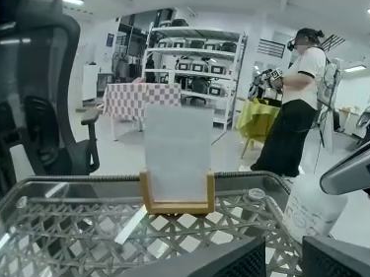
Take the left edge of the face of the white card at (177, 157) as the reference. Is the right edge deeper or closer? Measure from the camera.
Closer
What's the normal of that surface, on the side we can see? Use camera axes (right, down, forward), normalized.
[-0.24, -0.03, -0.97]
